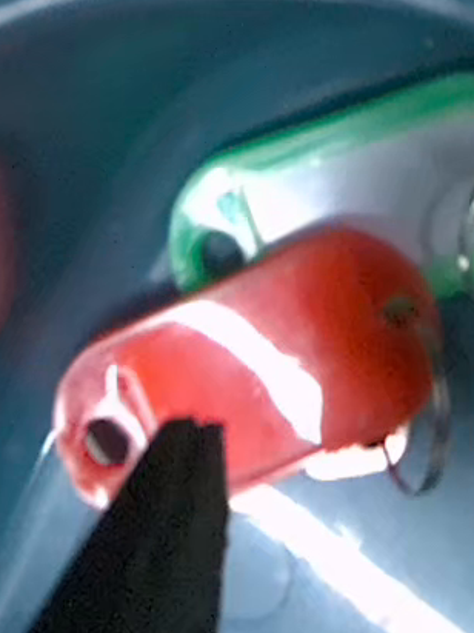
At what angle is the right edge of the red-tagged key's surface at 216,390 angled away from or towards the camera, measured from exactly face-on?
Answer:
towards the camera by 24 deg
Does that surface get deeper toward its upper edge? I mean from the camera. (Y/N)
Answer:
N
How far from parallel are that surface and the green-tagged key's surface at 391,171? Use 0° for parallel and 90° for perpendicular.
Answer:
5 deg
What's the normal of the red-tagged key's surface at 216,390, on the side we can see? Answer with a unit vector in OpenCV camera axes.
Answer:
x=-0.35, y=0.37, z=-0.86
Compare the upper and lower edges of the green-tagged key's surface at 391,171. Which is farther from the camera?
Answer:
the lower edge
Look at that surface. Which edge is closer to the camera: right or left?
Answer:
the right edge
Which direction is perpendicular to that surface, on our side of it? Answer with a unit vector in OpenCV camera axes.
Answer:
x=-0.33, y=0.30, z=-0.90
